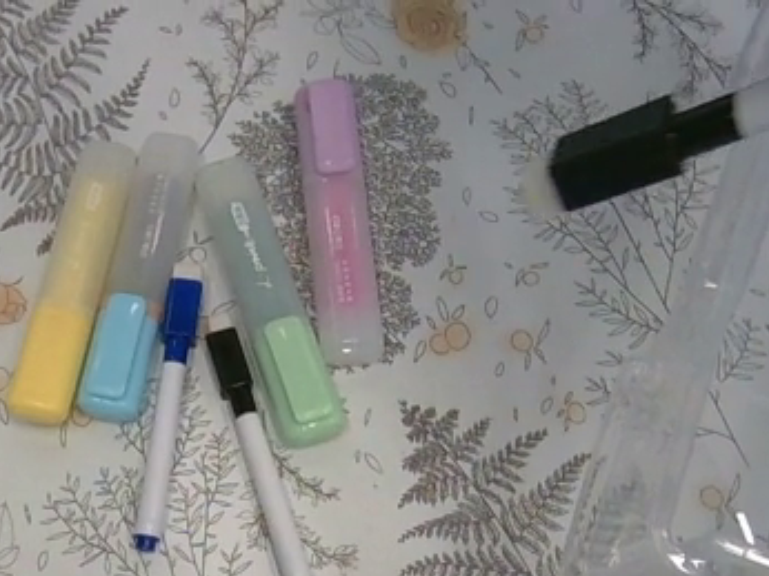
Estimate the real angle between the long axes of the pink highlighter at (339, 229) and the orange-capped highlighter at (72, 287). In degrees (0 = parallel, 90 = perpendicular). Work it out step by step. Ends: lower (355, 365); upper (321, 80)
Axis, upper to lower (right, down, forward): [0.14, 0.90, -0.41]
Other ends: upper (116, 143); lower (31, 422)
Other axis, lower to upper: [0.15, -0.83, 0.53]
Result: 18 degrees
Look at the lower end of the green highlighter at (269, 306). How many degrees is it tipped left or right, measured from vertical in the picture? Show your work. Ends: lower (316, 443); upper (218, 160)
Result: Right by 19 degrees
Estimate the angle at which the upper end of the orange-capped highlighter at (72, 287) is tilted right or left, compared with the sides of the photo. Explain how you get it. Ends: upper (116, 143); lower (31, 422)
Result: Right by 17 degrees
